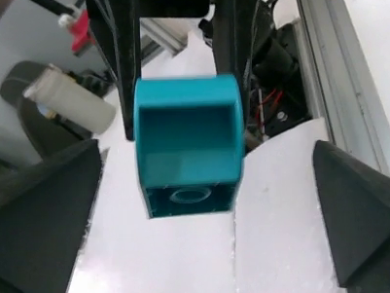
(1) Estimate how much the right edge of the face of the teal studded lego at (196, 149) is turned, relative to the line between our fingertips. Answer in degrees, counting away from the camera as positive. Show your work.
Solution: Normal (right, down, forward): x=0.02, y=0.02, z=-1.00
Line between the fingertips: x=1.00, y=0.01, z=-0.07
Result: 5
